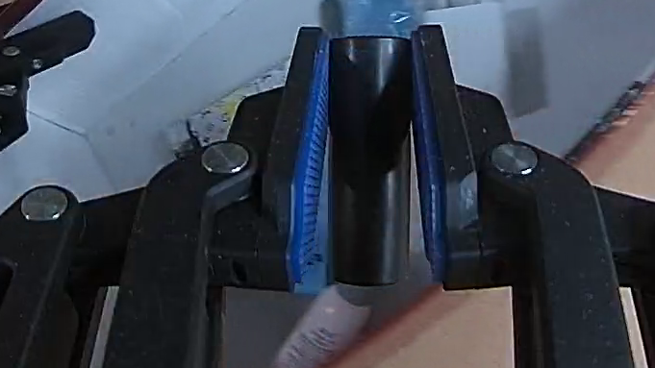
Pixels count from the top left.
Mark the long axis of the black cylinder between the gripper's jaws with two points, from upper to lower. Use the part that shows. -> <370, 37> and <367, 285>
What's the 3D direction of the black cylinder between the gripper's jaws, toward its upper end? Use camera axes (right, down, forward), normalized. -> [0.02, -0.98, -0.22]
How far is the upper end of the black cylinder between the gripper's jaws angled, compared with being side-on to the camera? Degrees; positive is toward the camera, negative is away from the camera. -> 11
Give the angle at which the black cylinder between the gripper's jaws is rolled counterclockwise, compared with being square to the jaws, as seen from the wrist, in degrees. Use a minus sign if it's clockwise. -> -1
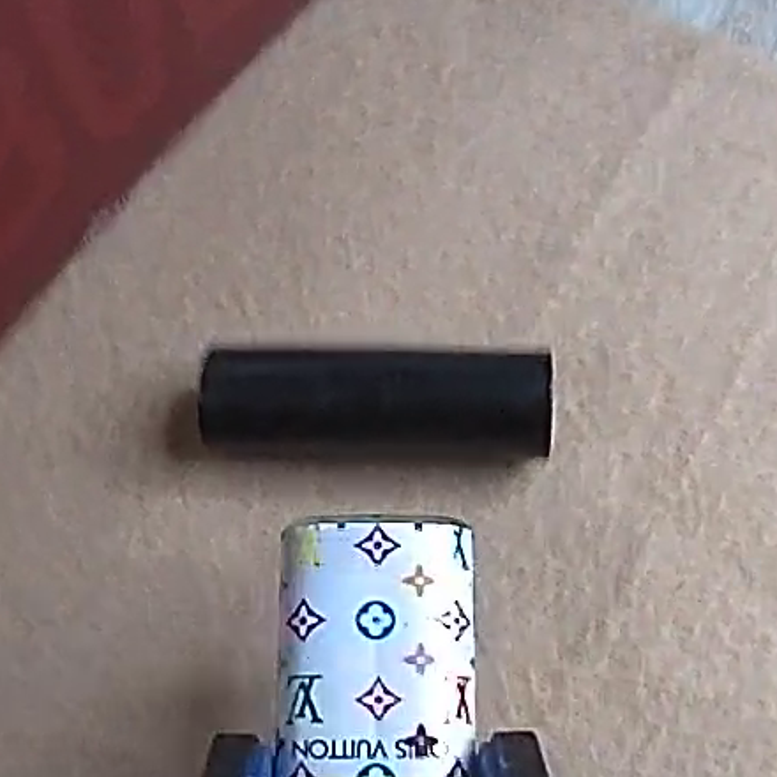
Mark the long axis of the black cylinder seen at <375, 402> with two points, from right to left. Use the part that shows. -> <552, 404> and <198, 401>
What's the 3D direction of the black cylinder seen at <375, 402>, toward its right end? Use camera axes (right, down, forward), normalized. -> [1.00, 0.01, -0.10]
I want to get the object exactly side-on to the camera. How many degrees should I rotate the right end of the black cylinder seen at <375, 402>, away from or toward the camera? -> Turn it 7 degrees away from the camera.
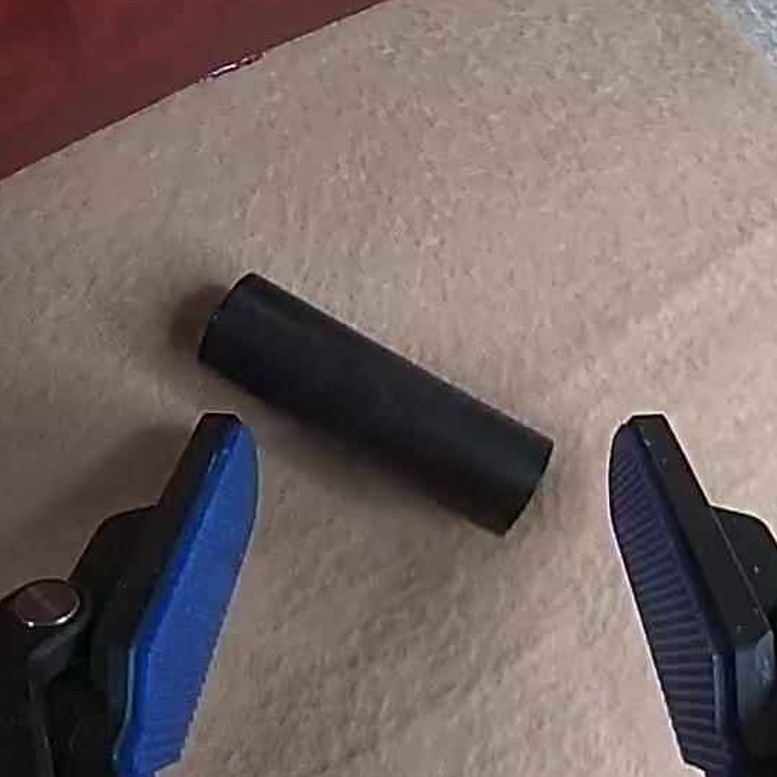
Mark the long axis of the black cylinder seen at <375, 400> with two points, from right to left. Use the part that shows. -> <534, 492> and <218, 303>
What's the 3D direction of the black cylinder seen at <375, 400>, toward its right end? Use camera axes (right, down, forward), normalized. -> [0.86, 0.51, -0.02]
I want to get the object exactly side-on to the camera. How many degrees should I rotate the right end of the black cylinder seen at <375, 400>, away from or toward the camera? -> Turn it 2 degrees away from the camera.
